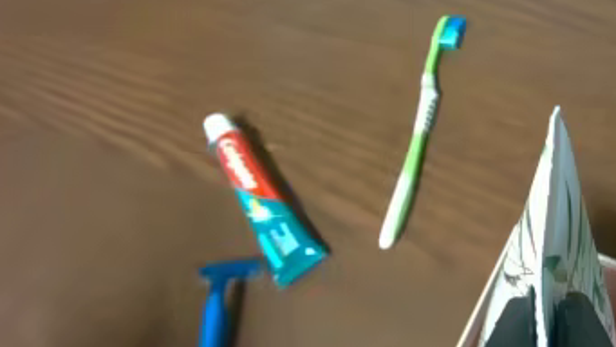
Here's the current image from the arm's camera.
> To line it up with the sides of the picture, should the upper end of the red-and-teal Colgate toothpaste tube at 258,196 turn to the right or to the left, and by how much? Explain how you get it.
Ends: upper 211,115; lower 303,275
Result: turn it to the right by 30°
